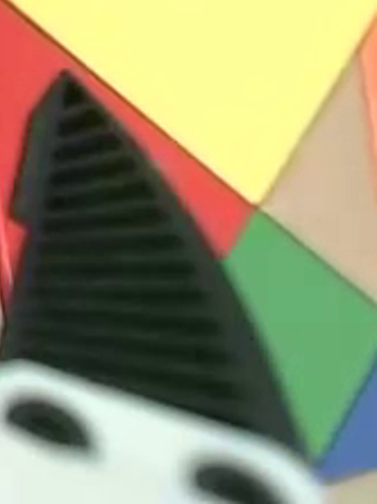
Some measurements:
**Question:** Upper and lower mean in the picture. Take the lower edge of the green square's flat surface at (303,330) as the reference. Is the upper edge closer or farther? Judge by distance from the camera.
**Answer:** closer

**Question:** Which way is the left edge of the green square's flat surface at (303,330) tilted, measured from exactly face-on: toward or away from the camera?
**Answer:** toward the camera

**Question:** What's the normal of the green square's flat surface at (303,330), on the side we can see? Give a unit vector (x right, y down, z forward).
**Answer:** x=0.62, y=0.17, z=-0.77

